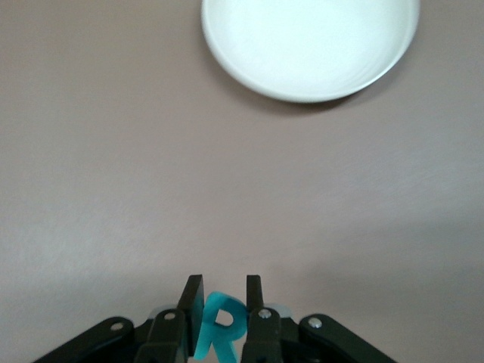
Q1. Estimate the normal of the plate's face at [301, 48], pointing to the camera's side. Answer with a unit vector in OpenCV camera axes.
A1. (-0.05, -0.20, -0.98)

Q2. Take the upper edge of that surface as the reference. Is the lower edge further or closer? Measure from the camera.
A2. Closer

